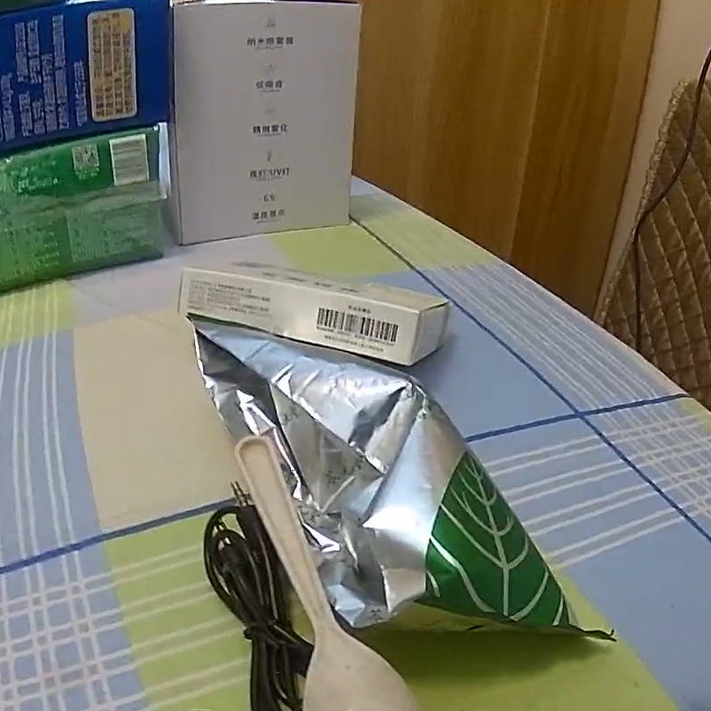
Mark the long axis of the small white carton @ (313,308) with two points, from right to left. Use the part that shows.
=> (445,338) and (180,284)
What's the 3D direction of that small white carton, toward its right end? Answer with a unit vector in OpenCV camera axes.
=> [0.94, 0.23, -0.25]
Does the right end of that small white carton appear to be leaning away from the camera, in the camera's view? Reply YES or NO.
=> NO
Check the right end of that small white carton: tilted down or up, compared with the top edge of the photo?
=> down
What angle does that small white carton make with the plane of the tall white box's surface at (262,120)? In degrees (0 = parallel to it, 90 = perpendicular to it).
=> 46 degrees
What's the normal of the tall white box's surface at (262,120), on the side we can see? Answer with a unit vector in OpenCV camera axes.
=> [0.45, 0.46, -0.77]
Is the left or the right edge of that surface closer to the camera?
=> the left edge
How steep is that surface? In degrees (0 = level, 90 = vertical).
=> 89 degrees
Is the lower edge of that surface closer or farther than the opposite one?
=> farther
